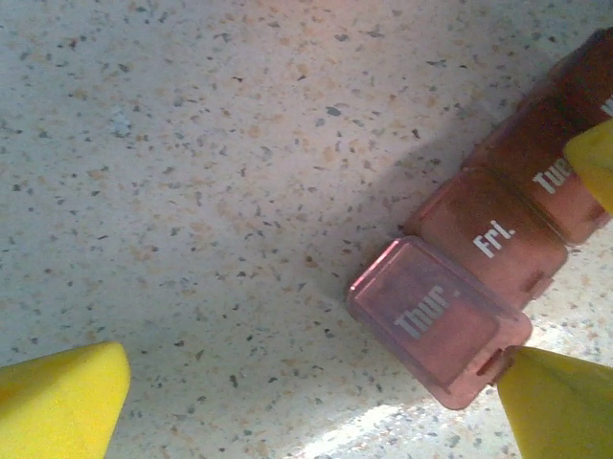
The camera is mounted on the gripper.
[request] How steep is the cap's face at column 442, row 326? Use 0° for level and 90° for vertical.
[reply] 9 degrees
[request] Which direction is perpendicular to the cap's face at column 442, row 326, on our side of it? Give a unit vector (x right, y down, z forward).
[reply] x=-0.13, y=-0.06, z=-0.99
